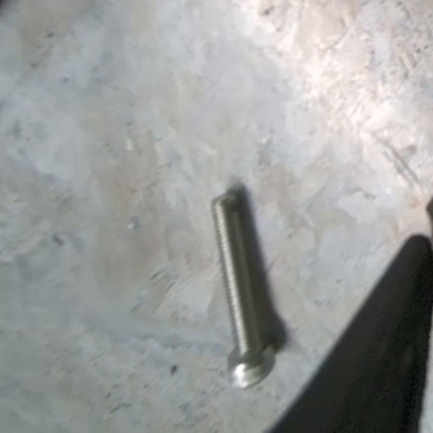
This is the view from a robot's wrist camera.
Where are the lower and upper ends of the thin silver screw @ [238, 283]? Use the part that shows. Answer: [256, 383] and [223, 193]
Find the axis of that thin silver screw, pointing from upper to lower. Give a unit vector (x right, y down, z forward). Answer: x=0.24, y=0.90, z=0.37
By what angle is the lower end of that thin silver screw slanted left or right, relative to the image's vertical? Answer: Right by 10 degrees.
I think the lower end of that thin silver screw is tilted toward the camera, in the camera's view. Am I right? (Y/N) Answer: N
